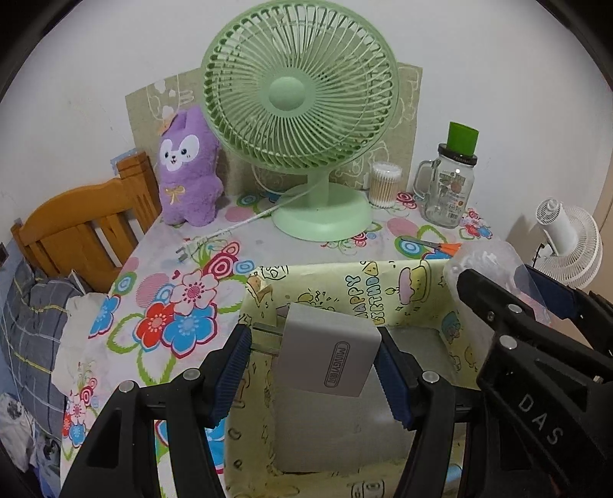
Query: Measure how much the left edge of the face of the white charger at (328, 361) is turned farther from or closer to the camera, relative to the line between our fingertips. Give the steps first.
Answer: Normal (right, down, forward): [-0.03, 0.09, -1.00]
Line between the fingertips: [1.00, 0.01, 0.00]
Result: Farther by 2 degrees
